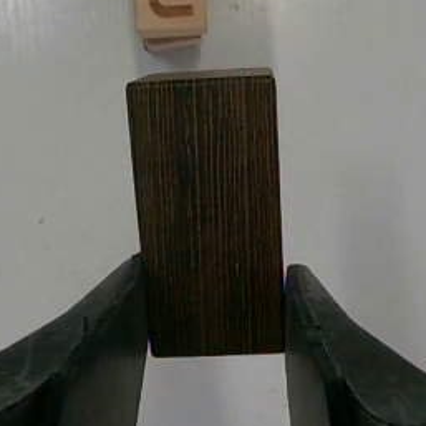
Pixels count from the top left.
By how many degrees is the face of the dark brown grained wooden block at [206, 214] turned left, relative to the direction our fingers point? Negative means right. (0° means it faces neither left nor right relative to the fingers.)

-1

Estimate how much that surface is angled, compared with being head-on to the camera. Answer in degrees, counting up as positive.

-15

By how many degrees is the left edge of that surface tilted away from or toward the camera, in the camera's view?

3° away from the camera.

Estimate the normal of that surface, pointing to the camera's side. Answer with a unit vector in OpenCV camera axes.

[-0.04, 0.26, -0.96]

